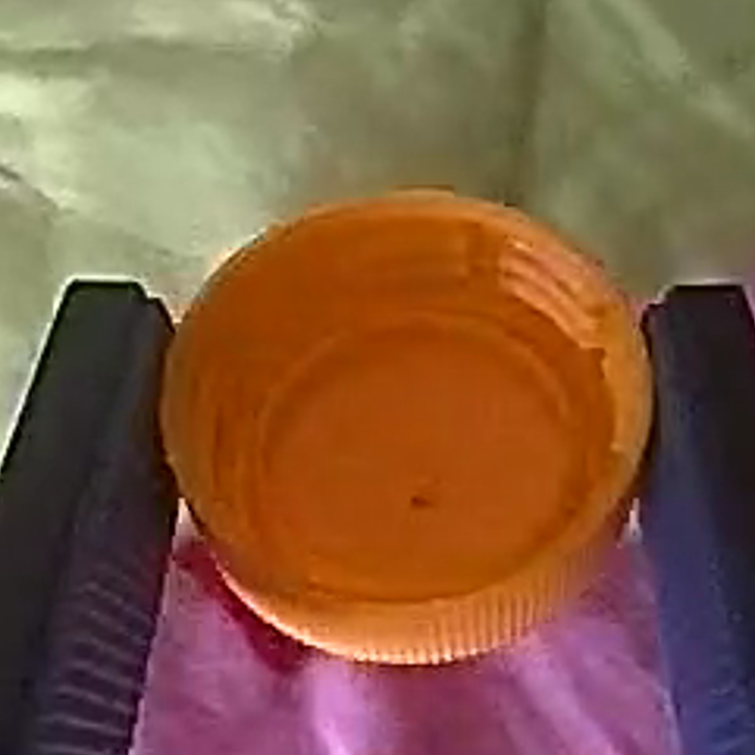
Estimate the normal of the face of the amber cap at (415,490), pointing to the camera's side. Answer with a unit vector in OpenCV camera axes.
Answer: (0.00, -0.37, -0.93)
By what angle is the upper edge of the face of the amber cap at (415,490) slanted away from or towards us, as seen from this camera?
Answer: 18° away from us
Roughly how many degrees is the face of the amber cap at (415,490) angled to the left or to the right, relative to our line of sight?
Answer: 1° to the right
